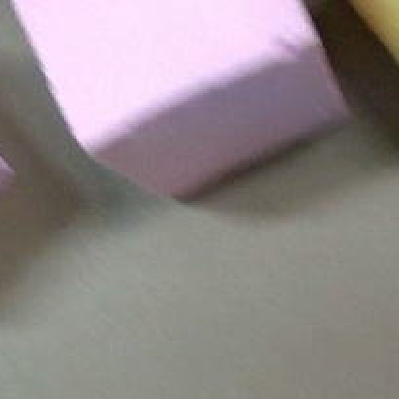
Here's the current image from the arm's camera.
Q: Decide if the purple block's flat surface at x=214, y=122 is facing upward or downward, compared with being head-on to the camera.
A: downward
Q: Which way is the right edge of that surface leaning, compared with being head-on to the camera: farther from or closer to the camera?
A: farther from the camera
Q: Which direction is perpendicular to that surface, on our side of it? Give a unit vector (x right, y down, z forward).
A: [0.36, 0.88, -0.31]
